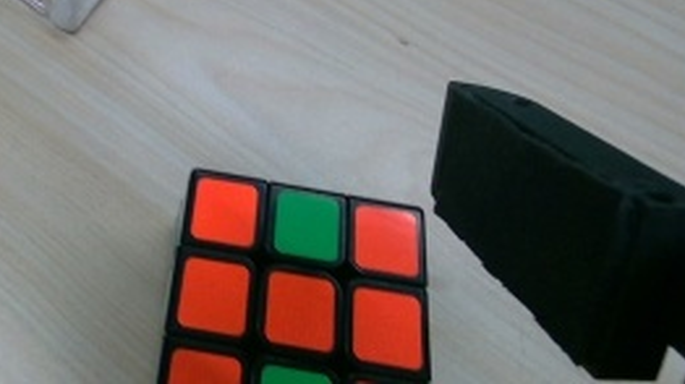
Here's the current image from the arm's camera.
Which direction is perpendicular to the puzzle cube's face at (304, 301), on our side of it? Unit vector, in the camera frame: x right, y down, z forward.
(0.30, -0.28, -0.91)
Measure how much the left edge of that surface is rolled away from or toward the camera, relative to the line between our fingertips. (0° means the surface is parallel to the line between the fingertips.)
Toward by 1 deg.
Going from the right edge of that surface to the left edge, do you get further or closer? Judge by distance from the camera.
Closer.
